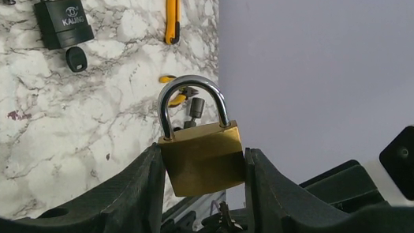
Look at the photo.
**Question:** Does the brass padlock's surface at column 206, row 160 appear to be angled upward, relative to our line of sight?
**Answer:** no

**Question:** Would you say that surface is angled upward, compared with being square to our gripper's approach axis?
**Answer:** yes

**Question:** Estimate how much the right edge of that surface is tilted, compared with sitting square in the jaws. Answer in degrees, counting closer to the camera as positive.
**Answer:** -1

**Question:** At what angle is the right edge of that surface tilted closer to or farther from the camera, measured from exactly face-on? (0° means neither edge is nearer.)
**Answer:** closer by 2 degrees

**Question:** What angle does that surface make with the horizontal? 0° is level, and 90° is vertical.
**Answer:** 70 degrees

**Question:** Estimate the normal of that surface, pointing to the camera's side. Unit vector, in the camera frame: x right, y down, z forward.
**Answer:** [-0.03, 0.33, -0.94]

